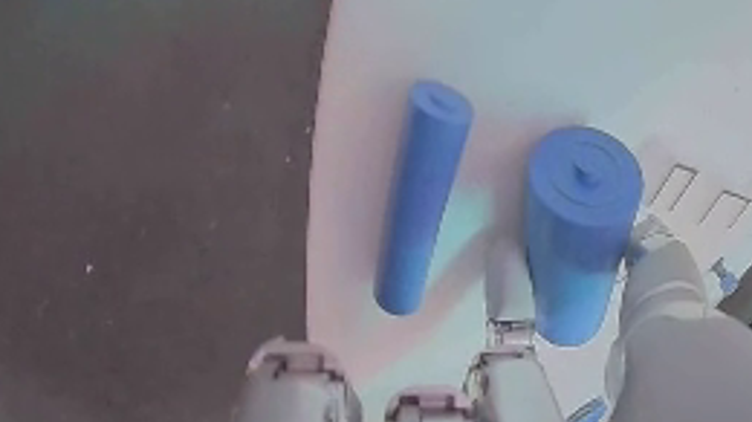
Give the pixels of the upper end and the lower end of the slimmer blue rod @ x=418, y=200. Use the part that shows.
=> x=446, y=86 and x=396, y=315
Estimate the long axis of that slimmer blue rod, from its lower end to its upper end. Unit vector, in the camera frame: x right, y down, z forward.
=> x=0.13, y=-0.78, z=-0.61
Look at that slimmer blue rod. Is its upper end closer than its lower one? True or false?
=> True.
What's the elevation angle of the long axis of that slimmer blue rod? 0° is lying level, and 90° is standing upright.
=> 0°.
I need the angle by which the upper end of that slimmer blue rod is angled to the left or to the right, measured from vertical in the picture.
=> Right by 12°.
